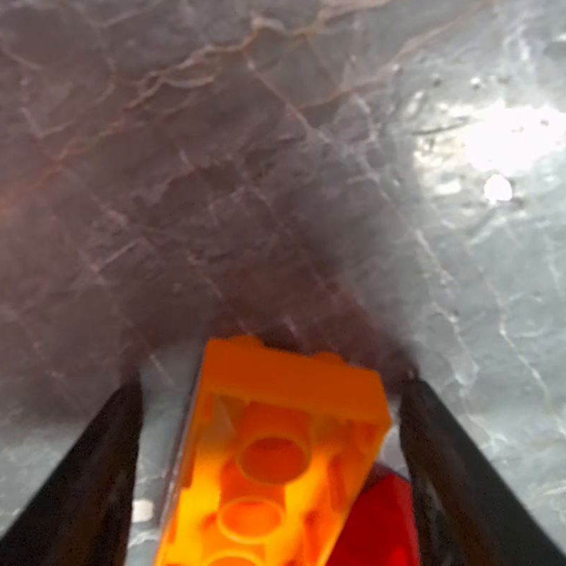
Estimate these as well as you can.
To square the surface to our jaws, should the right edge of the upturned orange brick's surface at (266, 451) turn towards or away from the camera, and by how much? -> turn it 1° towards the camera
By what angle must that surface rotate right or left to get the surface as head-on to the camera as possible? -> turn it 2° left
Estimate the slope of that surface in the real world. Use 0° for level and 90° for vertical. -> 1°
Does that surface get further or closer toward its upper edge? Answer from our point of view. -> closer
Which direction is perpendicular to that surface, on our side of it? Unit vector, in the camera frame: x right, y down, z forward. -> [0.05, 0.63, -0.78]
